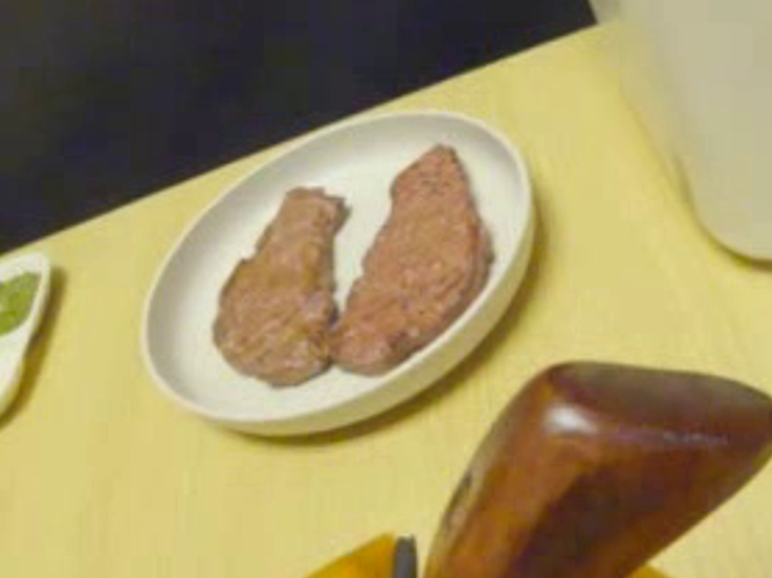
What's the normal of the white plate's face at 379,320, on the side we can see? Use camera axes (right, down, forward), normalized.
[-0.45, -0.62, -0.64]
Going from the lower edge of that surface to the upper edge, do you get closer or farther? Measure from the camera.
farther
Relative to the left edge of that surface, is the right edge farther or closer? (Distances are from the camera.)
closer
